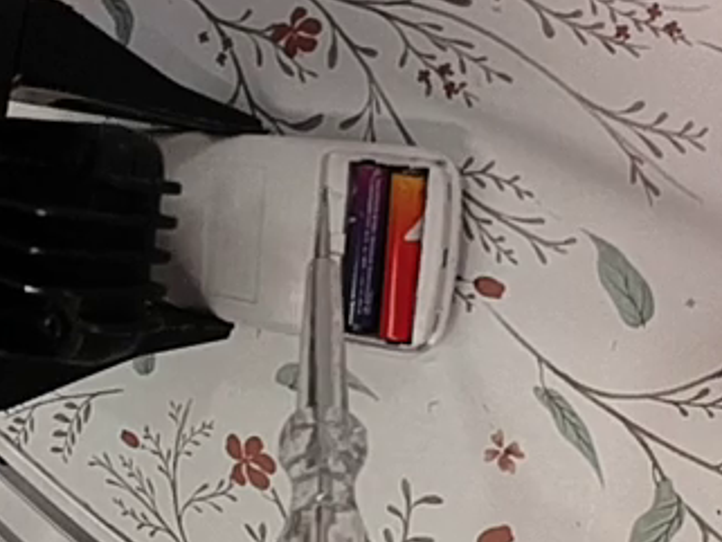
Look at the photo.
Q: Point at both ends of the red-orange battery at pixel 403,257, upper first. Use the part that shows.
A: 410,170 and 396,343
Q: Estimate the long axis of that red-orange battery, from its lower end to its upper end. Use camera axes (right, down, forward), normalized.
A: x=0.07, y=-0.99, z=-0.13
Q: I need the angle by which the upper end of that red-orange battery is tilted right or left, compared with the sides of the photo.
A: 5 degrees right.
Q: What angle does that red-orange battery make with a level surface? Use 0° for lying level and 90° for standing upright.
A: 2 degrees.
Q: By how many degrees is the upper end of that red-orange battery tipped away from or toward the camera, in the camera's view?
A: 6 degrees toward the camera.
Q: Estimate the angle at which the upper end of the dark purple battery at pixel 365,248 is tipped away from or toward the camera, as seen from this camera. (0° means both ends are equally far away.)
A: 6 degrees toward the camera.
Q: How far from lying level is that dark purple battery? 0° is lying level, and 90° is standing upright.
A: 3 degrees.
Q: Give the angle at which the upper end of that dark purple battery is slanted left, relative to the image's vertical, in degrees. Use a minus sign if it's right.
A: -2
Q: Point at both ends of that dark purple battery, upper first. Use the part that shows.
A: 367,162 and 362,334
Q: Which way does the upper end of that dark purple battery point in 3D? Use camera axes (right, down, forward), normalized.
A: x=0.03, y=-0.99, z=-0.13
